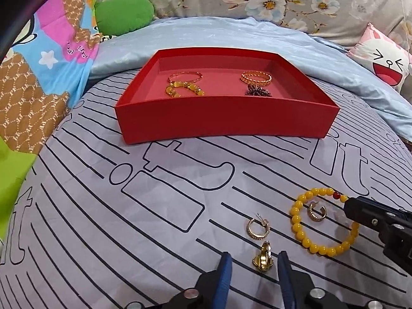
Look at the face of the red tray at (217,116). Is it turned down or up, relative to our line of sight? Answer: down
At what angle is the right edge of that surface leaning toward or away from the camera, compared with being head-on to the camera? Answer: 6 deg away from the camera
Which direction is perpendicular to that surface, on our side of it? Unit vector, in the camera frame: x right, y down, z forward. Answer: [0.07, 0.71, -0.70]
